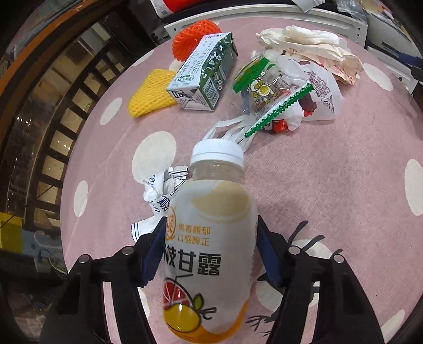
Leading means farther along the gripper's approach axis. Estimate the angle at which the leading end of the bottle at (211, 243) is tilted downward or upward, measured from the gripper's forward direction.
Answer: upward by 52°
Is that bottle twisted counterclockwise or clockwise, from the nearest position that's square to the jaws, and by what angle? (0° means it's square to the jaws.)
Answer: clockwise by 4°
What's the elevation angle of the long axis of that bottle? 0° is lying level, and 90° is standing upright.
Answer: 6°
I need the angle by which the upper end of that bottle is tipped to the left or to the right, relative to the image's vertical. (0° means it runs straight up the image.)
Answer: to the right by 4°
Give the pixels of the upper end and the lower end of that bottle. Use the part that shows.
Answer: (217, 138) and (204, 343)
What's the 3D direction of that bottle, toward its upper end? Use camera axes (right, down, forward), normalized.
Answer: [0.06, -0.90, 0.42]
